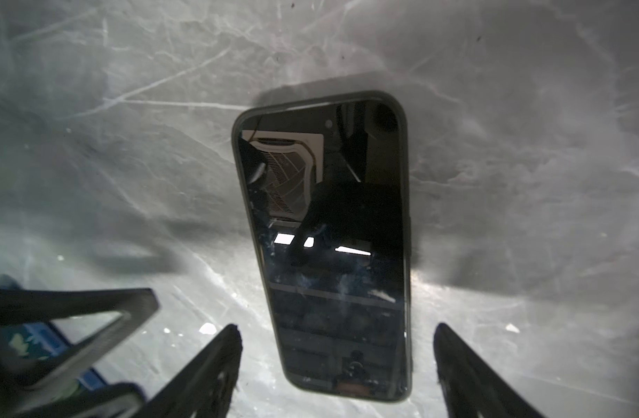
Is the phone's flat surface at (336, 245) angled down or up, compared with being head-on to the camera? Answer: Down
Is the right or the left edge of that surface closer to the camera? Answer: The right edge
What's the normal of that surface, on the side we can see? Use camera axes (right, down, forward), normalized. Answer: [-0.23, 0.32, -0.92]
